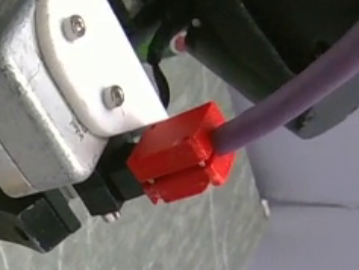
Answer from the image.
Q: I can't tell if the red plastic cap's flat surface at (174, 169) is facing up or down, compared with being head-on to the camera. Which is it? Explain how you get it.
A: Normal (right, down, forward): [-0.21, 0.50, -0.84]
Result: Down
